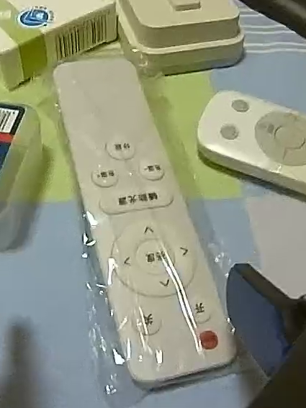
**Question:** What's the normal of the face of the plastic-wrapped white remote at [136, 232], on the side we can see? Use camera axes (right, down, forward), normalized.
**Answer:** x=0.07, y=-0.48, z=-0.88

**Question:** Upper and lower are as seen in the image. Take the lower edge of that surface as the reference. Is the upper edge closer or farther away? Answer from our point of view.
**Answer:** farther away

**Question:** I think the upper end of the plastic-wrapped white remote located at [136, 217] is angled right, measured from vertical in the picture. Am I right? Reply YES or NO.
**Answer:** NO

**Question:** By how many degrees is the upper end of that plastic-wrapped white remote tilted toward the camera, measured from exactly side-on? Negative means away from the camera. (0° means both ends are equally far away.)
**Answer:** -28

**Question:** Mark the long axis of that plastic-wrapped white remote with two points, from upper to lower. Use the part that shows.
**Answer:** [84, 56] and [186, 377]

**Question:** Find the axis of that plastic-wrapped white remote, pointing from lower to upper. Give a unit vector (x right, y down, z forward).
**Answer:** x=-0.29, y=-0.85, z=0.44

